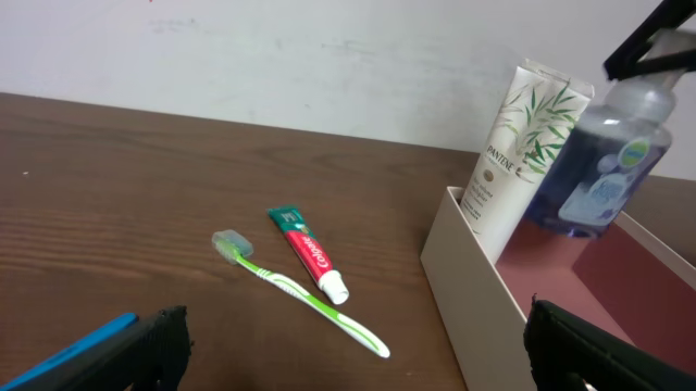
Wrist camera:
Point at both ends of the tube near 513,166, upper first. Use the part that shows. 559,68 and 472,253
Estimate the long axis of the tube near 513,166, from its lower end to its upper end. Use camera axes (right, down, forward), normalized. (0.23, -0.87, -0.44)
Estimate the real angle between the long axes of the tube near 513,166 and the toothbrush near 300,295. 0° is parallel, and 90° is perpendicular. 90°
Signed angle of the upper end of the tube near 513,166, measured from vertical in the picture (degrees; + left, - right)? -25
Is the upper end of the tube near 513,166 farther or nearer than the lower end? Nearer
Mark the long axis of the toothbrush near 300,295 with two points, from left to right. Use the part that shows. 211,237 and 390,353
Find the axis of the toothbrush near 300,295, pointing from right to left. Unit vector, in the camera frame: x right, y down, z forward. (-0.84, -0.41, 0.37)
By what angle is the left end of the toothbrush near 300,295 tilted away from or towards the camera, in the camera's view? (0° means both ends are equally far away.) 22° away
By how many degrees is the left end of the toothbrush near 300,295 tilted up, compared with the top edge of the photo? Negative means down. 33
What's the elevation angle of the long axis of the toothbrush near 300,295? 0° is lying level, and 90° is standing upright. 0°
